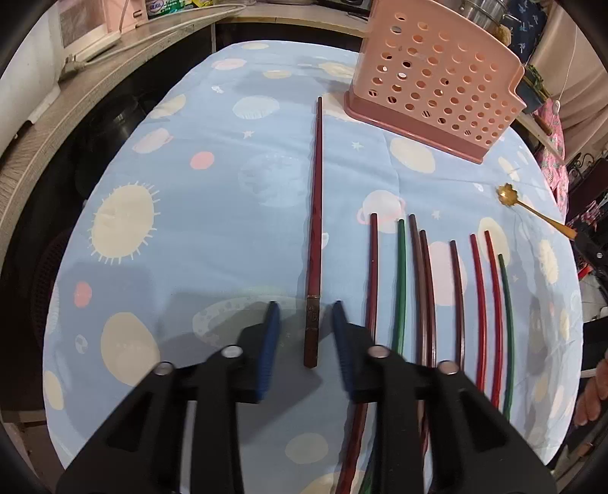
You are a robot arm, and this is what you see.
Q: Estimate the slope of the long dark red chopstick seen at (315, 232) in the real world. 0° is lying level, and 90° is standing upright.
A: 0°
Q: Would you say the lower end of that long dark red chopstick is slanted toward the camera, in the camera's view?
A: yes
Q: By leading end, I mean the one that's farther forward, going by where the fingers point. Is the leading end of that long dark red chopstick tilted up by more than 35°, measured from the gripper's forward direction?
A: yes
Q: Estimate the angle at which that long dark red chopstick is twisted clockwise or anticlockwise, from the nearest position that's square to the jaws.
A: clockwise by 4°
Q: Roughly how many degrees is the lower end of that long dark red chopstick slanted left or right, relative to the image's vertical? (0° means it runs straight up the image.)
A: left by 2°
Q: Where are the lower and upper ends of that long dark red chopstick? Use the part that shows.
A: (310, 368) and (319, 97)
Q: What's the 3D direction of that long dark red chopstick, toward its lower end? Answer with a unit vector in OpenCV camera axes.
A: [-0.05, 0.92, -0.40]
